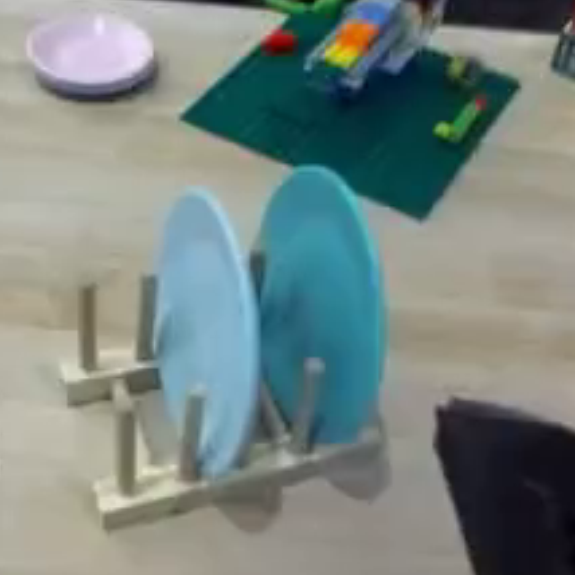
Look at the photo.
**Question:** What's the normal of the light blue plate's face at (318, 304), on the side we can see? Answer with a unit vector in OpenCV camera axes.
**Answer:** x=-0.91, y=0.05, z=-0.41

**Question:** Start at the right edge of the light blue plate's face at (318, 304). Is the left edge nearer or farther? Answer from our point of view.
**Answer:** Farther.

